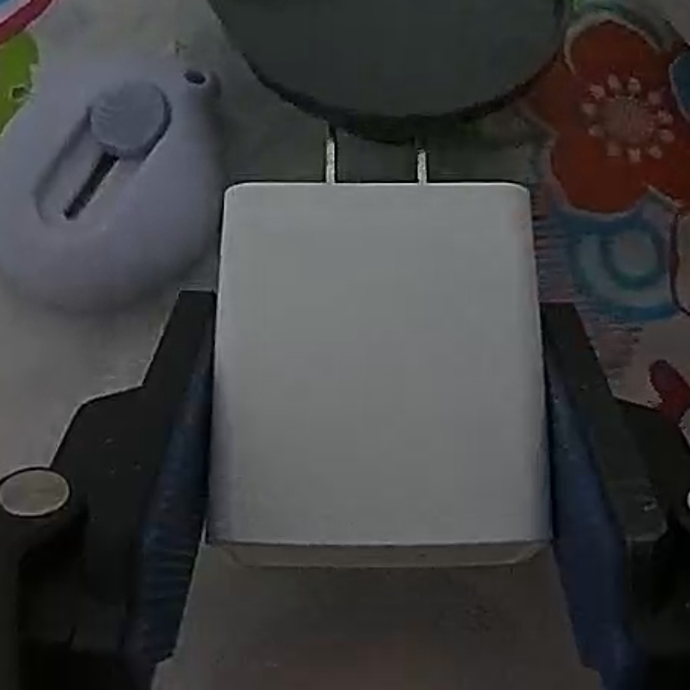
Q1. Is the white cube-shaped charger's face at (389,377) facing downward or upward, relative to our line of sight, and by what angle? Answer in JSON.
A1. {"direction": "up", "degrees": 17}

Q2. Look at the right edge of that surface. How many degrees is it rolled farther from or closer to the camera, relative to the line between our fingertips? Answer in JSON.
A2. {"direction": "closer", "degrees": 2}

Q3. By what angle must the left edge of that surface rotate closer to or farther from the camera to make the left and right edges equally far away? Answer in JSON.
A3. {"turn": "none", "degrees": 0}

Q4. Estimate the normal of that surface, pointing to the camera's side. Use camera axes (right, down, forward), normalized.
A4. [-0.04, -0.33, -0.94]

